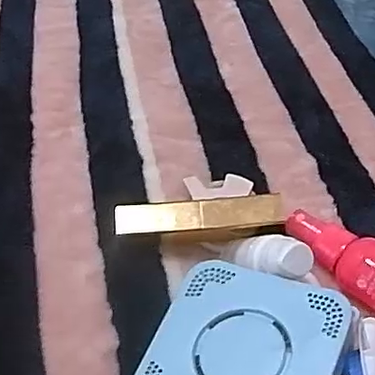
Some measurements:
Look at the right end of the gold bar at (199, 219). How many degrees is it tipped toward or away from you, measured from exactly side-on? away by 2°
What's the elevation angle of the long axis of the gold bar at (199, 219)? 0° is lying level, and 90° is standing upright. 3°
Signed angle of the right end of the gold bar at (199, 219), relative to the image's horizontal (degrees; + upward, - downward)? 1
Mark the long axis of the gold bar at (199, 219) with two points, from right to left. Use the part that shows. (283, 216) and (114, 219)
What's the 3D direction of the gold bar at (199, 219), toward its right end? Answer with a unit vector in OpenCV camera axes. x=1.00, y=-0.01, z=0.01
